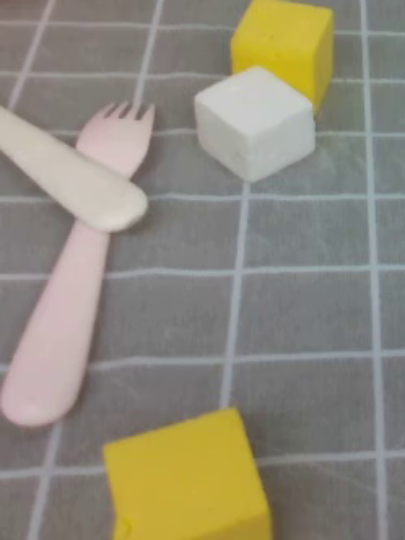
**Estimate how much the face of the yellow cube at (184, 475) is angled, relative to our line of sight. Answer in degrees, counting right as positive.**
-7

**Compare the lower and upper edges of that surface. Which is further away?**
The upper edge

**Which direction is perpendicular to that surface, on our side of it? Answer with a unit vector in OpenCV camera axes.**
x=-0.07, y=-0.67, z=-0.74

